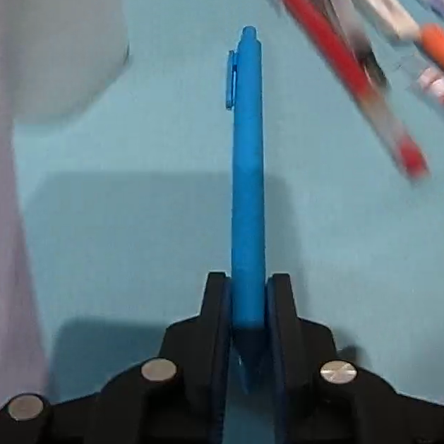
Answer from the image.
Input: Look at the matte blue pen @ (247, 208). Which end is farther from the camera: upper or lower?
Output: upper
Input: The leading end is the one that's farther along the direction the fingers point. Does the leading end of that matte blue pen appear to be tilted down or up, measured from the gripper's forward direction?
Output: up
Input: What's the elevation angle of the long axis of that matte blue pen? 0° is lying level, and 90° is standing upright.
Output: 4°
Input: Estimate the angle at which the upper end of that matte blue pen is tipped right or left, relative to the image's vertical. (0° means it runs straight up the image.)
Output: 1° left
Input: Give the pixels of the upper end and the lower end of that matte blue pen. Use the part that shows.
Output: (244, 26) and (252, 390)
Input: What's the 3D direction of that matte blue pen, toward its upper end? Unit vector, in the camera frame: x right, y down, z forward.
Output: x=0.01, y=-0.88, z=0.47
